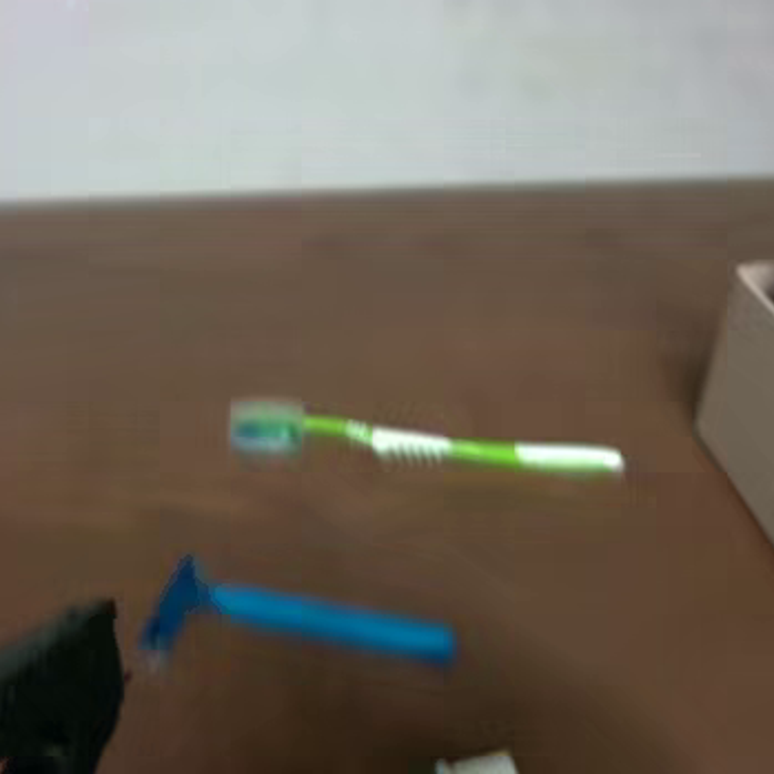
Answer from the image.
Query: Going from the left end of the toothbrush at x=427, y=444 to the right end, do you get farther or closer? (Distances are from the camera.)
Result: closer
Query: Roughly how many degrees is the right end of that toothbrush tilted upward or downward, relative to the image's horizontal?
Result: down by 7°
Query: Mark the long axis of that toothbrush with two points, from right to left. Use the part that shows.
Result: x=624, y=469 and x=230, y=419
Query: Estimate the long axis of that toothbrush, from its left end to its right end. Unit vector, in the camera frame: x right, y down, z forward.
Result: [0.97, 0.12, -0.22]
